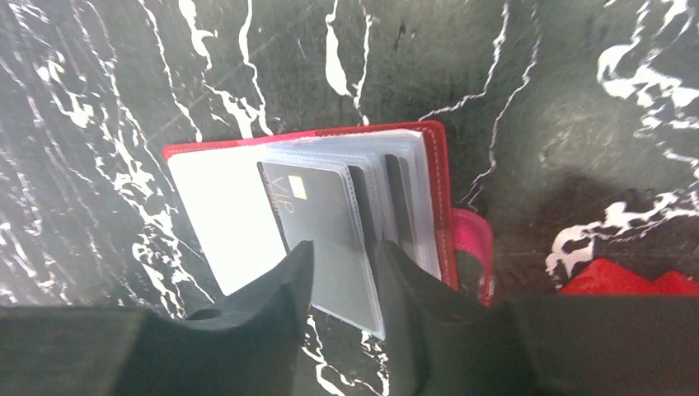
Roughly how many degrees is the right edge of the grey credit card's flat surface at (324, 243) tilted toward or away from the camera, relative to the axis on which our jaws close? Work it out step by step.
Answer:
Normal (right, down, forward): x=-0.55, y=0.42, z=-0.72
Line between the fingertips: x=1.00, y=-0.01, z=0.01
Result: toward by 34°
